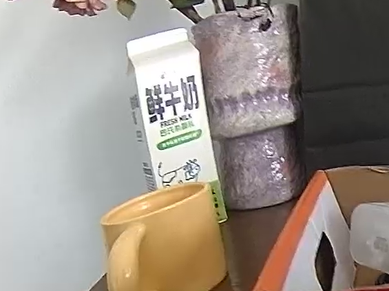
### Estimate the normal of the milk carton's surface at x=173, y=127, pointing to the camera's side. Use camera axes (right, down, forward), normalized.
(0.27, 0.01, -0.96)

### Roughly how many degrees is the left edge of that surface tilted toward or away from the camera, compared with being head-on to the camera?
Toward the camera by 14 degrees

